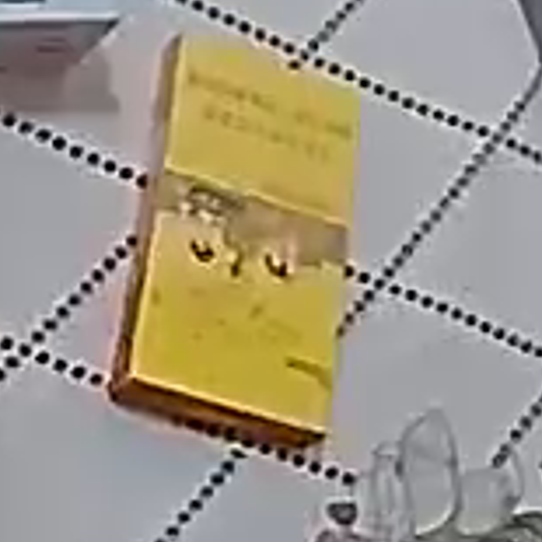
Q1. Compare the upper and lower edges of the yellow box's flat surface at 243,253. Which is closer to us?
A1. The lower edge.

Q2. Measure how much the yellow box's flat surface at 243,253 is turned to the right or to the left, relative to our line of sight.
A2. 30° to the right.

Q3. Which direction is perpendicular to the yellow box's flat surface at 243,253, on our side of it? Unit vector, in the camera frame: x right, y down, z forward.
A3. [0.48, -0.33, -0.81]

